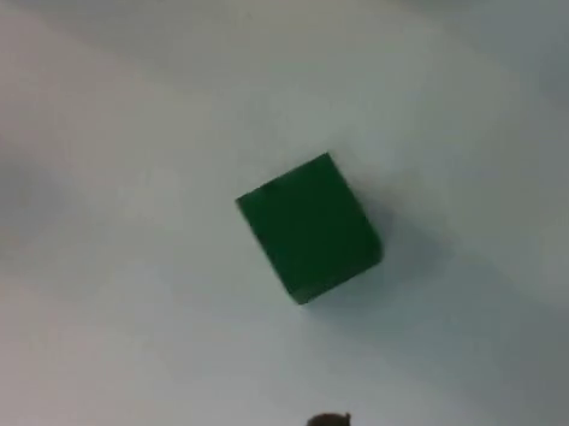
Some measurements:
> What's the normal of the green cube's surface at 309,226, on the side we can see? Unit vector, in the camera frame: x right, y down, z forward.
x=-0.10, y=-0.25, z=-0.96
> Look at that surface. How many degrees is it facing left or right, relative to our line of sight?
left by 4°
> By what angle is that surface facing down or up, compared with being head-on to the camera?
up by 13°
